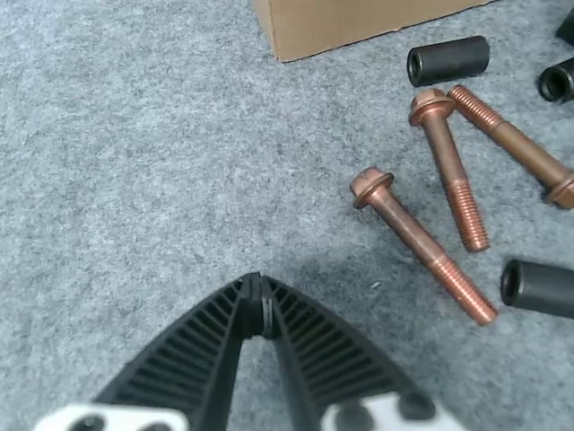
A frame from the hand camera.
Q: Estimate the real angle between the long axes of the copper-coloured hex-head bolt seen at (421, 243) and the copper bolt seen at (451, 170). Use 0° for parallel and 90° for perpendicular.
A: 27 degrees
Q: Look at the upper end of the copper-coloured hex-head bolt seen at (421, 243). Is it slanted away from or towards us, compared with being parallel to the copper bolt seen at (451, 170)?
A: Towards
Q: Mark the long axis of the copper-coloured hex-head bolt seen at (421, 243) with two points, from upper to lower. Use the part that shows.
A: (359, 173) and (490, 323)
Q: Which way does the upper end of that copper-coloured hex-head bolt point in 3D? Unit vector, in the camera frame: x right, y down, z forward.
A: [-0.58, -0.76, 0.30]
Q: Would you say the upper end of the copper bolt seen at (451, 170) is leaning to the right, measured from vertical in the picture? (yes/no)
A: No
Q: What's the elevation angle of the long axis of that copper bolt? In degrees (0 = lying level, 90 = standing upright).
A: 4 degrees
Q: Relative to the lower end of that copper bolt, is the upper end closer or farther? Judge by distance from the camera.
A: Farther
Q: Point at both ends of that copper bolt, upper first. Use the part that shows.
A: (425, 90) and (478, 251)
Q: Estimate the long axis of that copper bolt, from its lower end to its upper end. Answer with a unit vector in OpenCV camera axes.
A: [-0.15, -0.92, 0.36]
